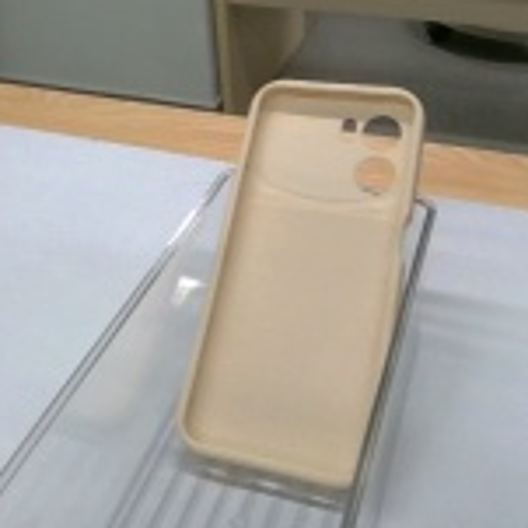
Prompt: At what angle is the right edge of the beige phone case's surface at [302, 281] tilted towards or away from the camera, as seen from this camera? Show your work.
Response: Normal (right, down, forward): [-0.16, -0.30, -0.94]
Result: towards by 7°

